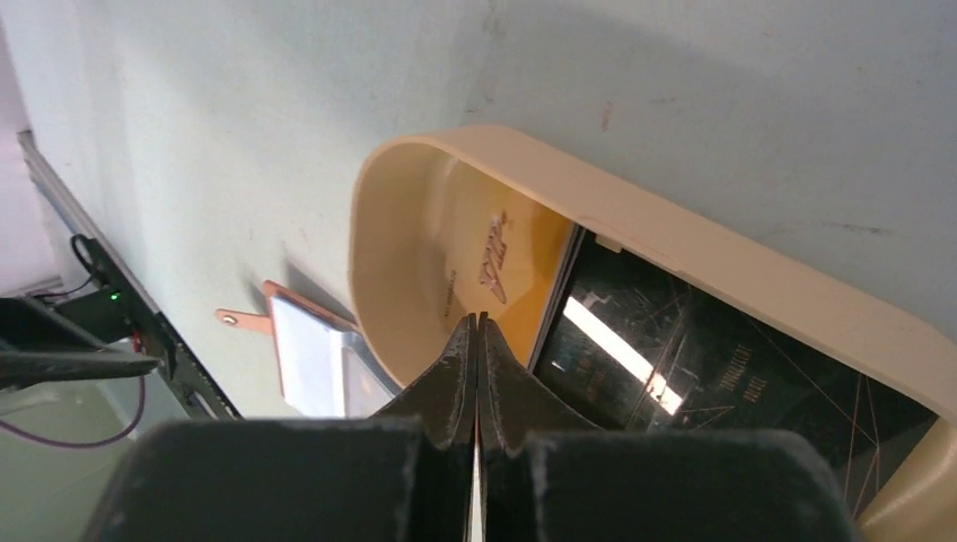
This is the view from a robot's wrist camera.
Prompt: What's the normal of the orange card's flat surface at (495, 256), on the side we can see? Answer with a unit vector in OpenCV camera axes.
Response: [-0.72, 0.23, -0.66]

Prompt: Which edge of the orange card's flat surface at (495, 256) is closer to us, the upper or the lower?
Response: the upper edge

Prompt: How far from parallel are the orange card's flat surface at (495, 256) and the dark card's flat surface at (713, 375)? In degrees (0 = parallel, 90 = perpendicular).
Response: 4 degrees

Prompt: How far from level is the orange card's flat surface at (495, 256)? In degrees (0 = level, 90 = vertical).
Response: 9 degrees

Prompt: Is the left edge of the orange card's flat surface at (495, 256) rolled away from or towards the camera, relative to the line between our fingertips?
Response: away from the camera

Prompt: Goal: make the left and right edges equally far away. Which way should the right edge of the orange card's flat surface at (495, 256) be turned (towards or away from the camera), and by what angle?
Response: turn it away from the camera by 45 degrees

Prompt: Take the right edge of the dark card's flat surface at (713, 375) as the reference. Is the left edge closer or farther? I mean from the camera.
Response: farther

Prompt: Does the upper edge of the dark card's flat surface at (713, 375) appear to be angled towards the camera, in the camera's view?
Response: yes

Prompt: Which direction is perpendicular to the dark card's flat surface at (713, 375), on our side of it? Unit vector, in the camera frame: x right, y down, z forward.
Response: [-0.71, 0.29, -0.64]

